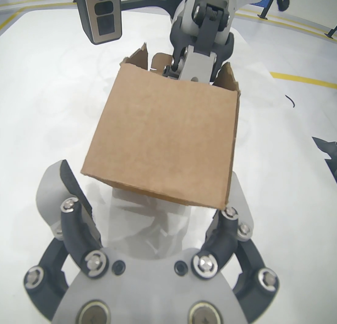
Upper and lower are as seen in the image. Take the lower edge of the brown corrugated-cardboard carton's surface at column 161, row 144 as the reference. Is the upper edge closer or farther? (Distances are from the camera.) farther
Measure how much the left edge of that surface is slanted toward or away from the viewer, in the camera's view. toward the viewer by 5°
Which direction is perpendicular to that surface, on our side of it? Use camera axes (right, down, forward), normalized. (0.13, -0.25, -0.96)
